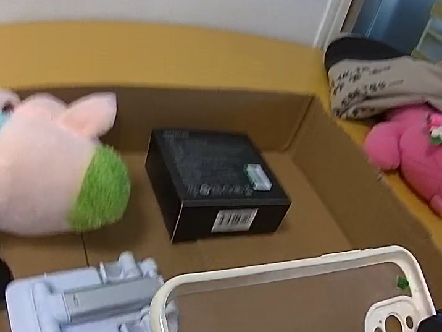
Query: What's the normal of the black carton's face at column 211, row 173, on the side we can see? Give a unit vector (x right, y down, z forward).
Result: (0.28, -0.77, -0.57)
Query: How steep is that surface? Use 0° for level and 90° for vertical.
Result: 2 deg
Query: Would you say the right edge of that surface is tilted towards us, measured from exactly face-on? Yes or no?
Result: no
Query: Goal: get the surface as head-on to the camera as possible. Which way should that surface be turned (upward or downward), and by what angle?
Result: turn it down by 52 deg
